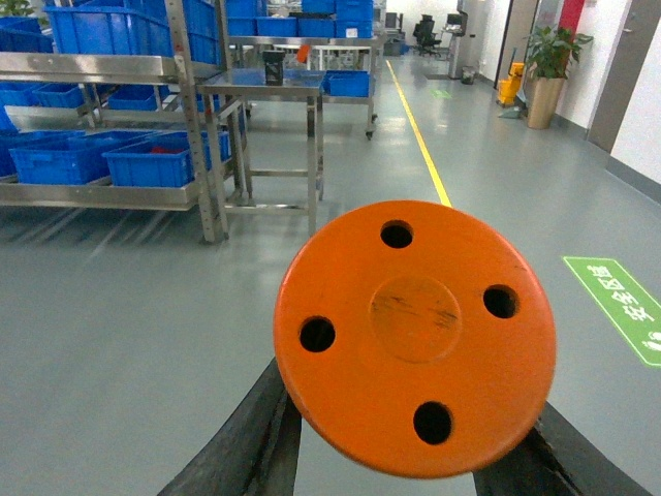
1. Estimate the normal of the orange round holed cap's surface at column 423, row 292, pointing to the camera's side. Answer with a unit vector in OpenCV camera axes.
(-0.04, -0.17, -0.99)
